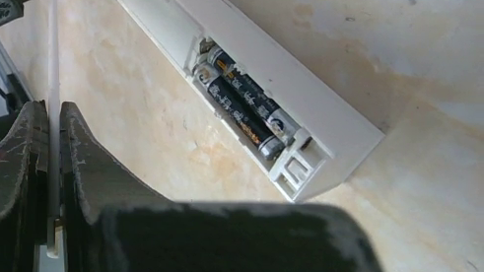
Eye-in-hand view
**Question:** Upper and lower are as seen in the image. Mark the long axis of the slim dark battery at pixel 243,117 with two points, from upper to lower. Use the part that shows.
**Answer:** 211,80 and 277,155

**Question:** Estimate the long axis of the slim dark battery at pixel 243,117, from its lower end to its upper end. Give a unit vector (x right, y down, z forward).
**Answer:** [-0.58, -0.74, 0.35]

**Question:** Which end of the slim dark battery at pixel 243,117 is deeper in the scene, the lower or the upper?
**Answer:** upper

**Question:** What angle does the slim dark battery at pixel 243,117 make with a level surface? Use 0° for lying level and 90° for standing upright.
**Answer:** 1 deg

